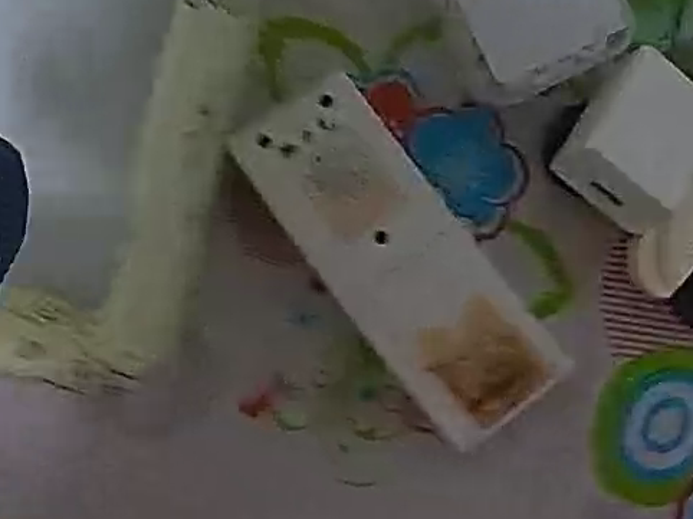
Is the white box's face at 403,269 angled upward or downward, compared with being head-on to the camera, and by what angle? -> 2° upward
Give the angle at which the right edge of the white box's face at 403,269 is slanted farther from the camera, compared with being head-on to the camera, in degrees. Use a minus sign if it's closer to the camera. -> 7
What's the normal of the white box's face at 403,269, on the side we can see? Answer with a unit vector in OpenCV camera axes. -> x=0.06, y=-0.04, z=-1.00
